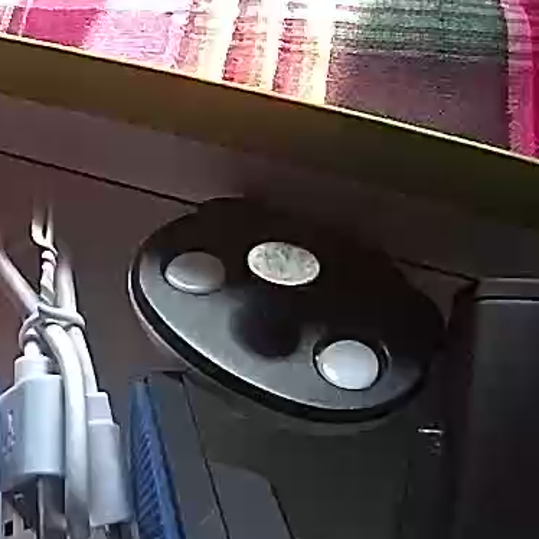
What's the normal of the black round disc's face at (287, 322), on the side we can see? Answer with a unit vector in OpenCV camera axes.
[0.14, -0.64, -0.76]

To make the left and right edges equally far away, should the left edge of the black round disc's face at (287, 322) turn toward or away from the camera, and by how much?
turn it away from the camera by 11°

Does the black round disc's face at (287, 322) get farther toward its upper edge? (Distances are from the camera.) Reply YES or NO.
YES

